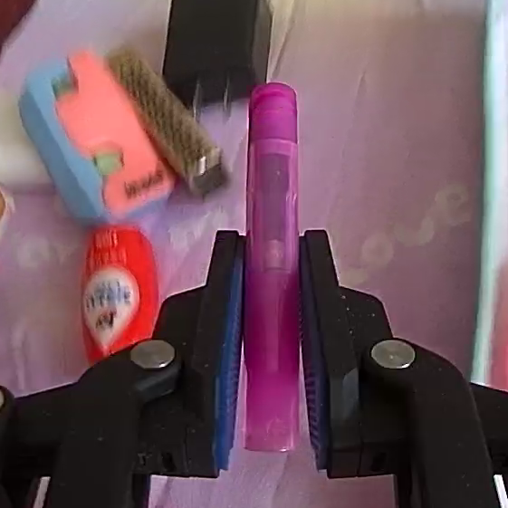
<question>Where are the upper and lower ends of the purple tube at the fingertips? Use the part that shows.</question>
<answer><273, 83> and <269, 451></answer>
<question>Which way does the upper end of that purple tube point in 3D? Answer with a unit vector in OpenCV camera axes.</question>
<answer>x=0.02, y=-0.98, z=0.19</answer>
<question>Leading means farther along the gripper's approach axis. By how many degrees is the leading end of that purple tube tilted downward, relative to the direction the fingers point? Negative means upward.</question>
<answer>-49</answer>
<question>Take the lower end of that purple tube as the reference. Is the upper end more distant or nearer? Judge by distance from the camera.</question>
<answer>more distant</answer>
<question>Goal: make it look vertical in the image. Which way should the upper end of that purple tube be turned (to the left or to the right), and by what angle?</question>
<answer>turn it 1 deg left</answer>
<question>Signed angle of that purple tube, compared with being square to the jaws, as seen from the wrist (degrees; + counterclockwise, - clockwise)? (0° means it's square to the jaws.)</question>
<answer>-1</answer>
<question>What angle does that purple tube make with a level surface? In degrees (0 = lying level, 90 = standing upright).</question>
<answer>13 deg</answer>
